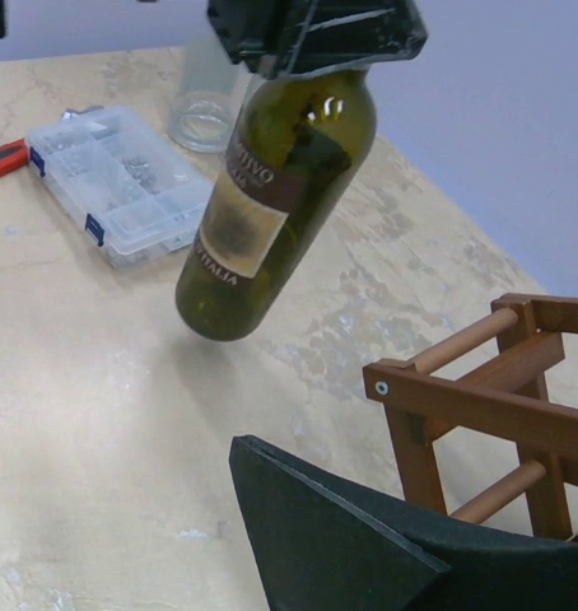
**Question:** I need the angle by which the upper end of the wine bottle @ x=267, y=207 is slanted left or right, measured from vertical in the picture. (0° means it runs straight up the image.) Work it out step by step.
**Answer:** Ends: upper x=342, y=59; lower x=201, y=335
Result: Right by 27°.

